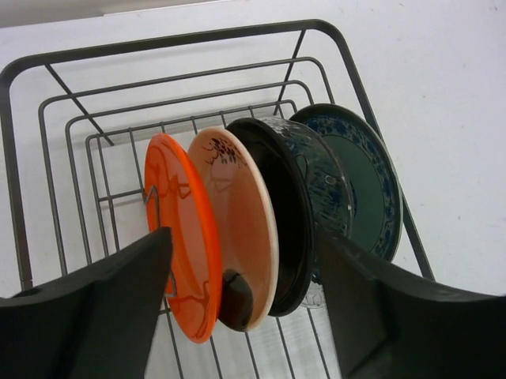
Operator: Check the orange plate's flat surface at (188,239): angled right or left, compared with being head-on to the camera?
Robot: Left
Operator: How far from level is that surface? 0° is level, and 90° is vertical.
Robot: 63°
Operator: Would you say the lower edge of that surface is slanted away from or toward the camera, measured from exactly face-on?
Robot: Away from the camera
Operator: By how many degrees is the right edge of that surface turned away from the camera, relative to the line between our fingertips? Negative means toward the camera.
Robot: -51
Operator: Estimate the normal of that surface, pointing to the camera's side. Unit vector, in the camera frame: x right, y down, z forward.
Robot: [-0.78, 0.12, -0.61]
